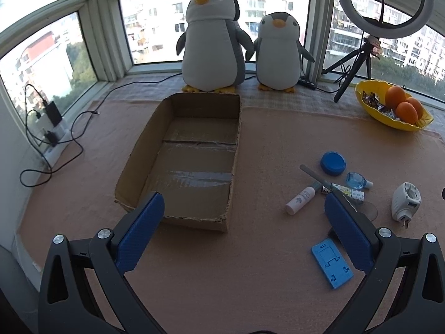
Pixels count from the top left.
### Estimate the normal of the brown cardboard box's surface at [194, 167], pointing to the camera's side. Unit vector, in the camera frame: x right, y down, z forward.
(-0.09, -0.58, -0.81)

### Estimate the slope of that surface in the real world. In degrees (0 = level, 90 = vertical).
1°

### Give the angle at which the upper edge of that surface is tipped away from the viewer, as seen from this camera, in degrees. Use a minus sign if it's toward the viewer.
36

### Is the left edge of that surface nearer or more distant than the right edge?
more distant

